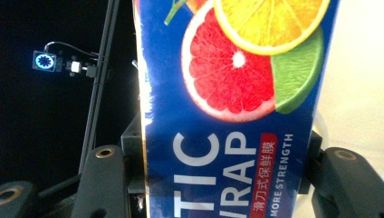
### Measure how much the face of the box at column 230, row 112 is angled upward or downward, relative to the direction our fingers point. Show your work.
Normal (right, down, forward): [-0.03, 0.31, -0.95]
Fingers: [-0.01, -0.31, 0.95]
Result: 0 deg.

